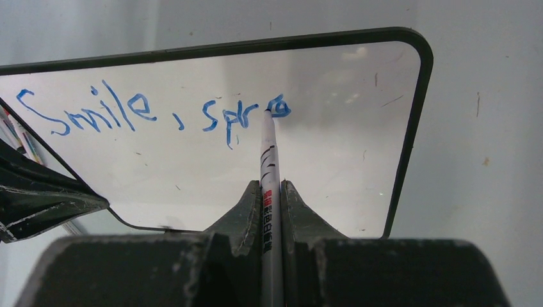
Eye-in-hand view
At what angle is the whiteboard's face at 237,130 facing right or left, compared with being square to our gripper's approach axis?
left by 9 deg
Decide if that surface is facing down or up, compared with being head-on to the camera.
down
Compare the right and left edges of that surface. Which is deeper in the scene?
the left edge
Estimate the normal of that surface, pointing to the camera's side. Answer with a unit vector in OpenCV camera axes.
x=-0.17, y=0.71, z=-0.68
